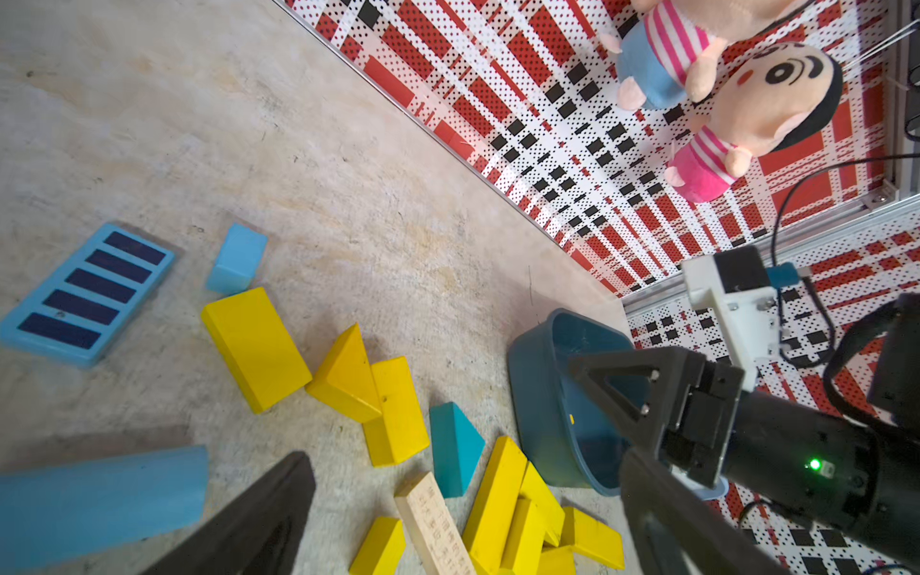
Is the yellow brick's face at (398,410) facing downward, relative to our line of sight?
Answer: no
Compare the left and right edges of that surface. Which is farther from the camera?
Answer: right
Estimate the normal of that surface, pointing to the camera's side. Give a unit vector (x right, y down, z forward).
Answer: [0.67, -0.39, -0.63]
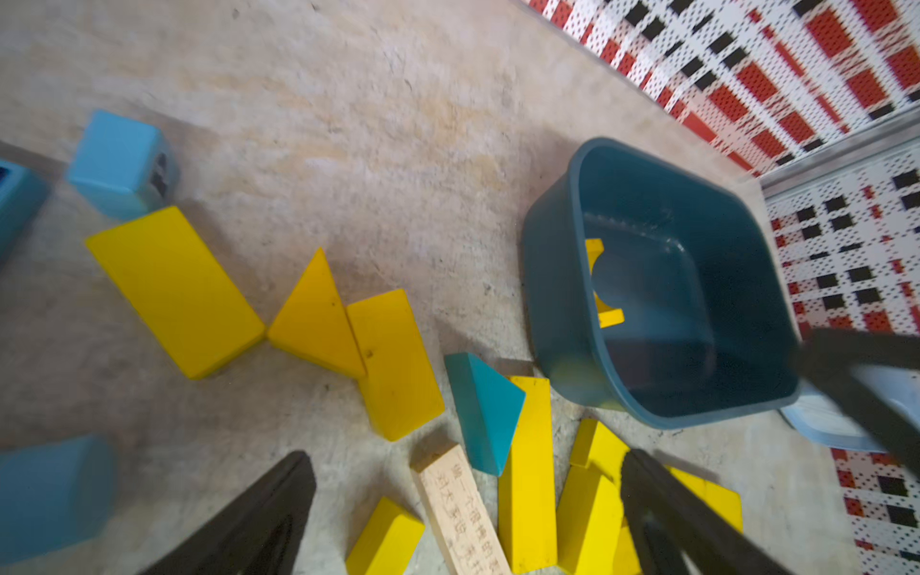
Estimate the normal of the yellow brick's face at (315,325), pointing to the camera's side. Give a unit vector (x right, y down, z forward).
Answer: [0.45, -0.26, -0.86]
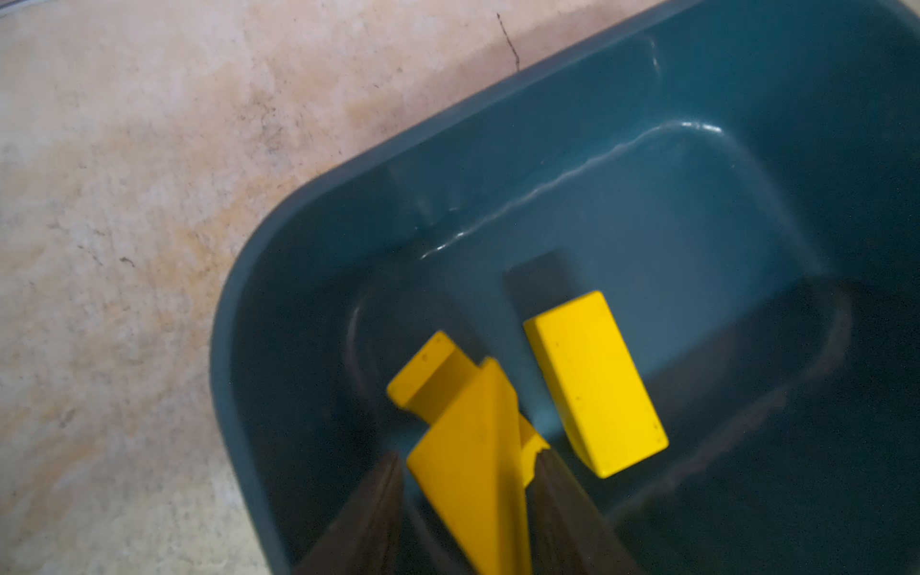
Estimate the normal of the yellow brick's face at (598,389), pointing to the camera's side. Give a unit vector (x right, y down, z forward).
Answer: [0.01, -0.15, -0.99]
